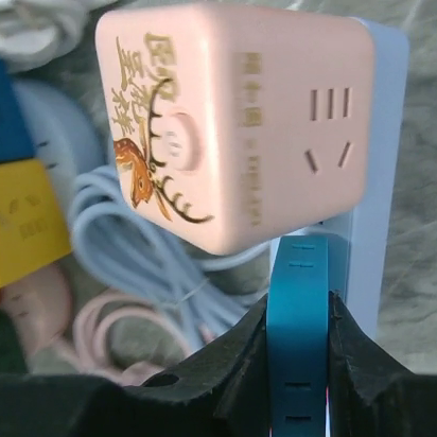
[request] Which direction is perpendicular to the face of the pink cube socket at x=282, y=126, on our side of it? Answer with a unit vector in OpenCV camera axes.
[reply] (0.50, 0.28, -0.82)
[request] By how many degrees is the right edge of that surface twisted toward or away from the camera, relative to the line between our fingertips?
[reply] 43° away.
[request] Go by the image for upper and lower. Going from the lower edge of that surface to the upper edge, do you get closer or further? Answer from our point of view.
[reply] Closer.
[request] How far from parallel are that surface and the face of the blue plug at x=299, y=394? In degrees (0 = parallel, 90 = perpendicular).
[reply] 44°.
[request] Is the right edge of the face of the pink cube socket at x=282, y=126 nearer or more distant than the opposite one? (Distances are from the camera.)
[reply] More distant.
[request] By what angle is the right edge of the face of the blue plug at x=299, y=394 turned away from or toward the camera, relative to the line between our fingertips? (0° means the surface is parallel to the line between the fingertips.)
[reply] 1° away.
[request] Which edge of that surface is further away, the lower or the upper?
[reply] Lower.
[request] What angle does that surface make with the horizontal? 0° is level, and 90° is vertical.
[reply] 11°.
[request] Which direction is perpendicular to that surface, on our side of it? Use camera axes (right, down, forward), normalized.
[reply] (-0.22, 0.14, -0.97)
